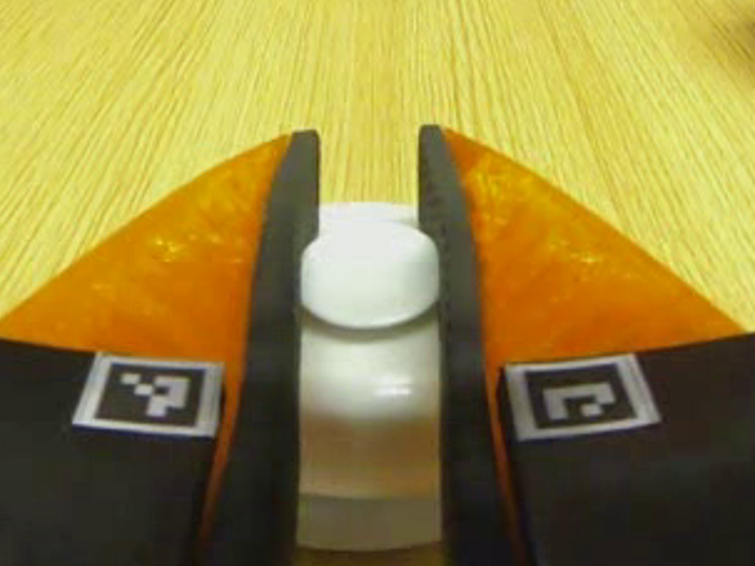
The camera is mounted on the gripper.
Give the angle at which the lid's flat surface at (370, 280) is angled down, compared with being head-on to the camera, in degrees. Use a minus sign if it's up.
-39
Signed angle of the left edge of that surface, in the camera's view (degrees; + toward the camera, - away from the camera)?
3
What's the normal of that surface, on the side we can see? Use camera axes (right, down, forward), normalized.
[0.05, -0.63, -0.77]
